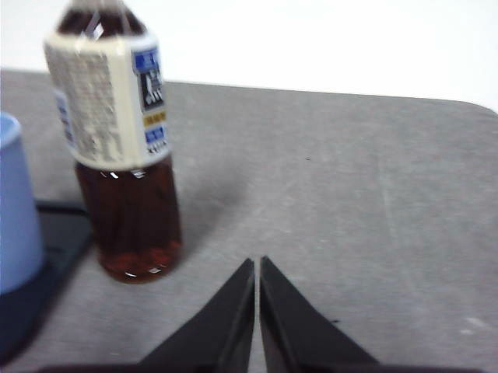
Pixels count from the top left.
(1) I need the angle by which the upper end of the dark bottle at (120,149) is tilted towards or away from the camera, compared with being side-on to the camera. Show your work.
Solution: Ends: upper (90,0); lower (146,280)
Axis, lower to upper (right, down, forward): [0.02, -0.84, -0.54]
Result: Towards the camera by 29°.
